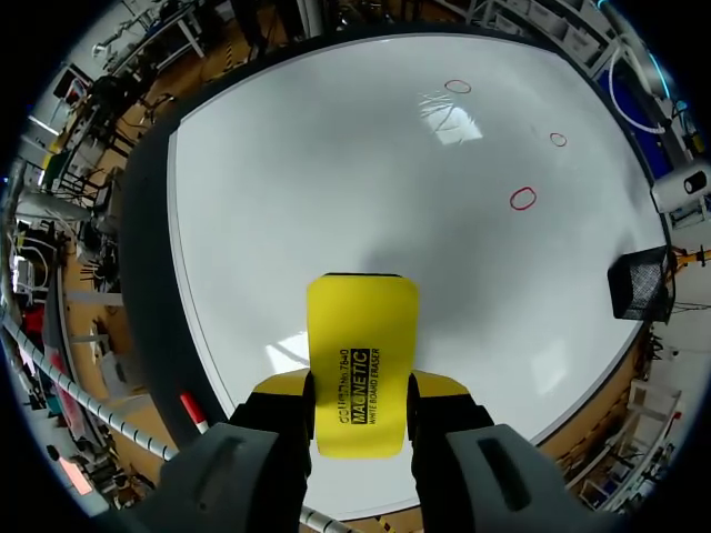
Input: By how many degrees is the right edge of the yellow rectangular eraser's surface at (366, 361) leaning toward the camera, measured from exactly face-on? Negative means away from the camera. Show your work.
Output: Normal (right, down, forward): (0.02, -0.04, -1.00)
Result: -4
